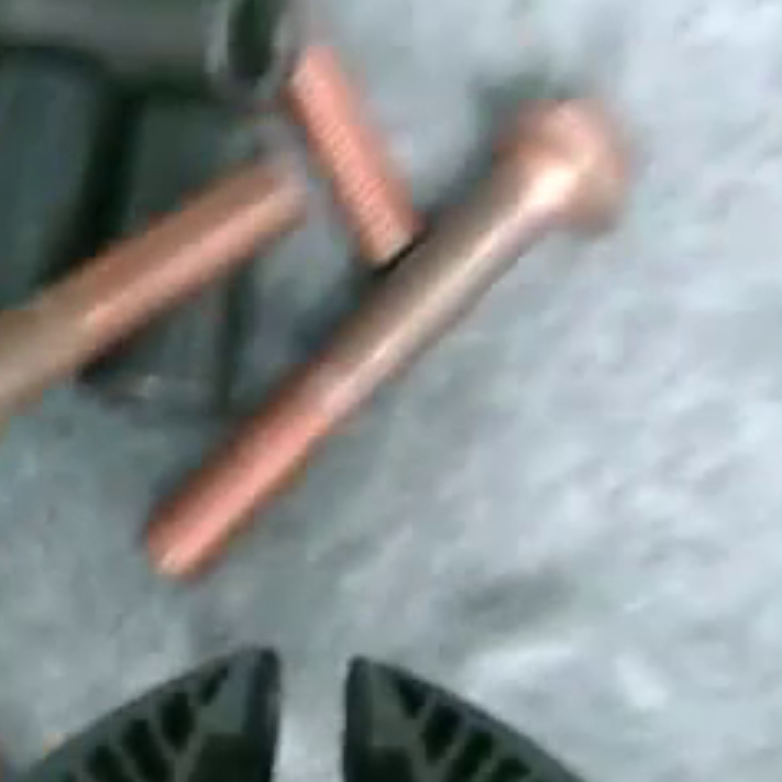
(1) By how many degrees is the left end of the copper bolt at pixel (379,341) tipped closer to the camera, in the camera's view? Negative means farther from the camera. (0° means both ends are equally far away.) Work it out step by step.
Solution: Ends: left (155,564); right (607,116)
Axis, right to left (right, down, forward): (-0.71, 0.70, -0.10)
Result: 7
